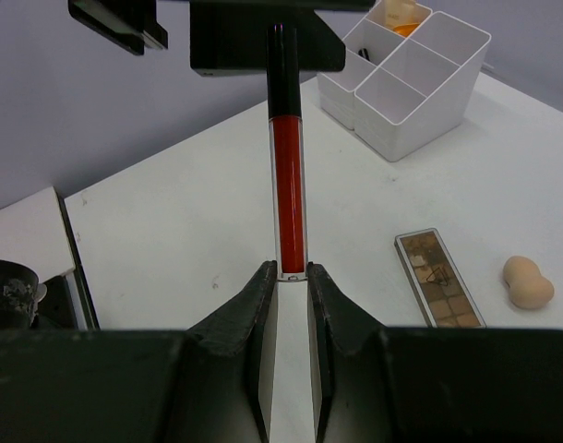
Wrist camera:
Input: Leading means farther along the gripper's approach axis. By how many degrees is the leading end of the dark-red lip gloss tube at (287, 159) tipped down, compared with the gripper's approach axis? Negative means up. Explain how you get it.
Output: Ends: upper (280, 24); lower (294, 281)
Axis, lower to upper (right, down, forward): [-0.05, -1.00, 0.04]
Fingers: [0.03, -0.76, 0.65]
Result: -38
